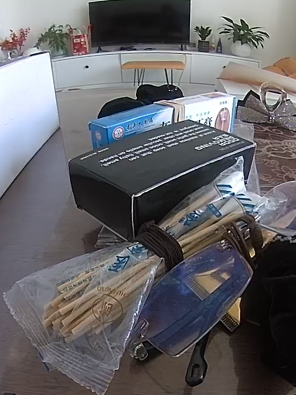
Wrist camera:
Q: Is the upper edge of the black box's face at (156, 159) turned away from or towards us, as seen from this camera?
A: Away from us
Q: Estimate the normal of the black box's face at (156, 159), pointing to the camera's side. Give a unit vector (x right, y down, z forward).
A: [-0.01, -0.83, -0.55]
